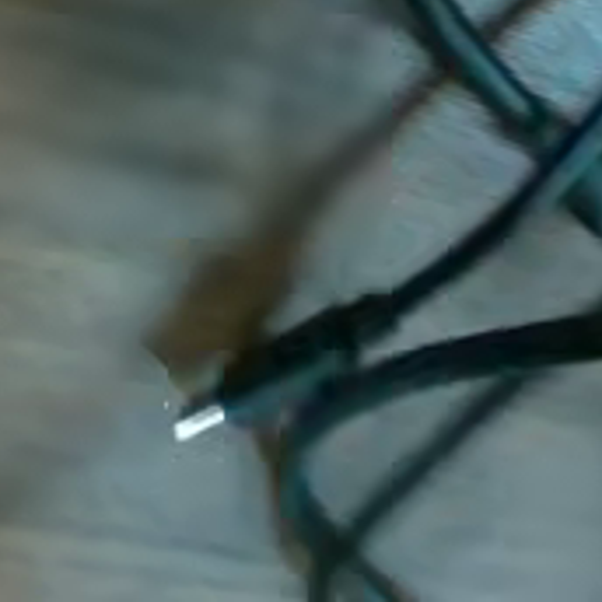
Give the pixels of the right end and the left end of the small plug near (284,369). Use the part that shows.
(391,307) and (175,433)
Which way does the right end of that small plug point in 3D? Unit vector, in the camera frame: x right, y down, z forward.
x=0.87, y=-0.50, z=0.00
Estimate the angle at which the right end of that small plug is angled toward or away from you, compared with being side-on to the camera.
2° toward me
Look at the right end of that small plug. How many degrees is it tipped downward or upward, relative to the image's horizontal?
30° upward
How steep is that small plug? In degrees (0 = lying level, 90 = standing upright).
0°
